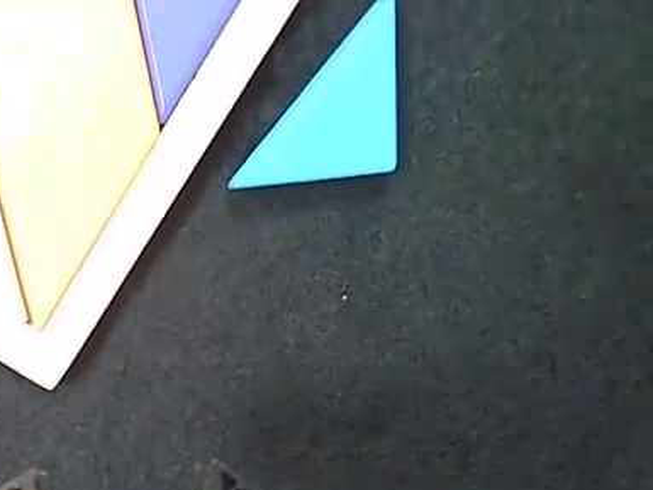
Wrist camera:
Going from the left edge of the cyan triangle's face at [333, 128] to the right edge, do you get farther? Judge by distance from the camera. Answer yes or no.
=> Yes.
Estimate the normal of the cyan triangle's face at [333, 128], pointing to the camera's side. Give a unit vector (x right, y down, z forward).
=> x=0.25, y=0.05, z=-0.97
